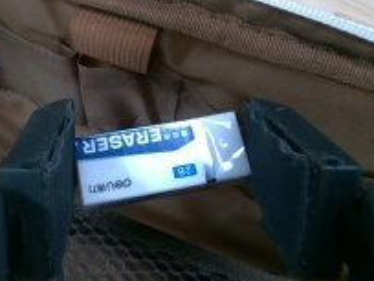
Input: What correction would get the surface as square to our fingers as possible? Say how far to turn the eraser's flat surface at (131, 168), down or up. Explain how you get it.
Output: Normal (right, down, forward): (0.09, -0.19, -0.98)
Fingers: (-0.15, -0.40, 0.91)
Result: Turn it down by 35°
